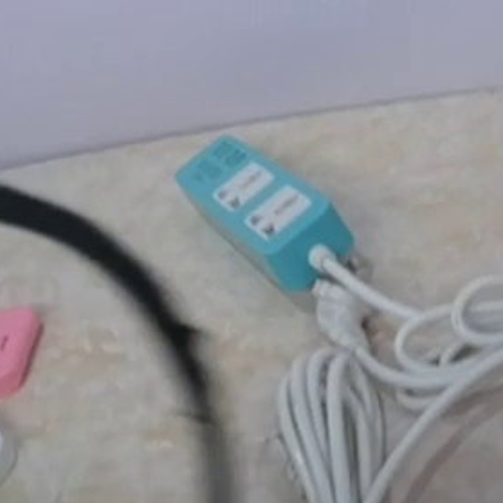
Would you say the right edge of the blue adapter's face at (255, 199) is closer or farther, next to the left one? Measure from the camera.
Closer
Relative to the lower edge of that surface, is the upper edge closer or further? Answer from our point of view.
Further
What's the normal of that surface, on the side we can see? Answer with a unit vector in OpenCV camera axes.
(-0.52, -0.67, -0.53)
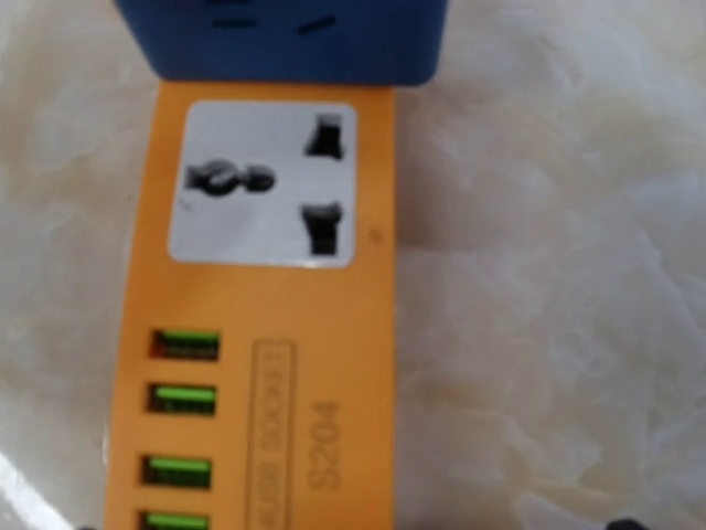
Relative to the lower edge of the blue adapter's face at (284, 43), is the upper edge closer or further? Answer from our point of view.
Closer
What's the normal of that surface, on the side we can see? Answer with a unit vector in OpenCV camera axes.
(-0.05, 0.92, -0.38)
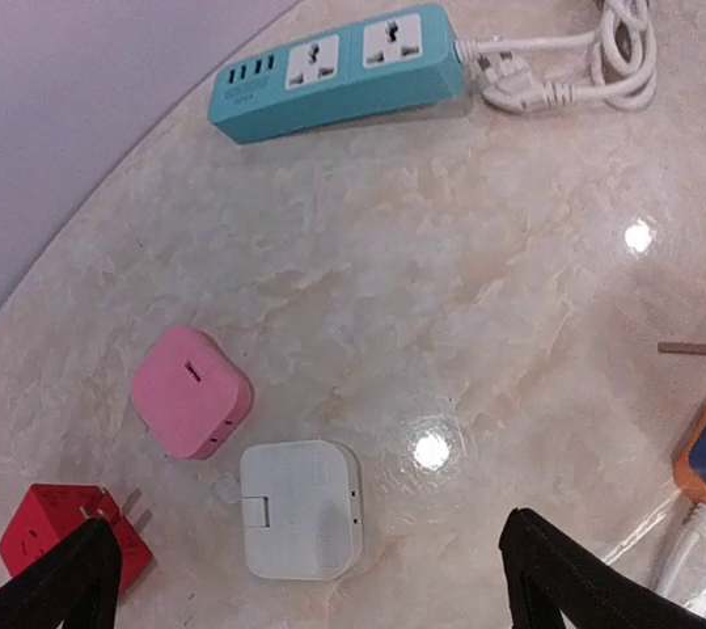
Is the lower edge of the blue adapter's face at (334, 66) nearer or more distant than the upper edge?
Nearer
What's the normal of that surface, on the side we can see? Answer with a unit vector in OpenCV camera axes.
(-0.41, -0.17, -0.90)
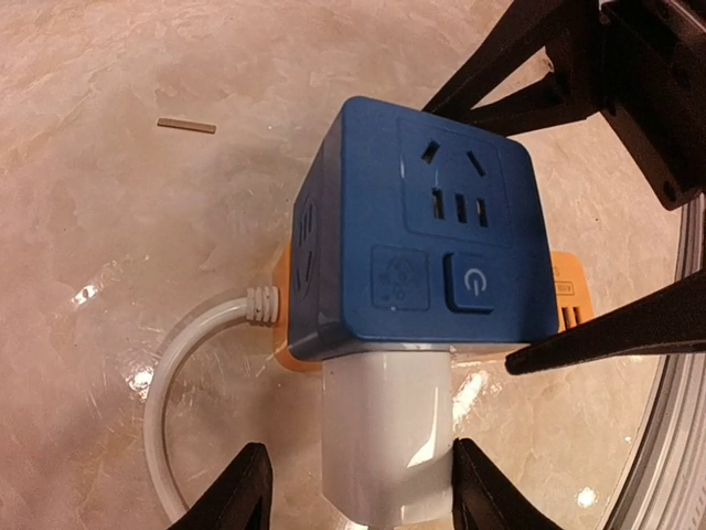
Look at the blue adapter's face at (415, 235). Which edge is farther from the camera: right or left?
The right edge
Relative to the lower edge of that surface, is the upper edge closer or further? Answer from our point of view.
Further
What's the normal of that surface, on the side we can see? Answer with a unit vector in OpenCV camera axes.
(0.30, -0.28, -0.91)
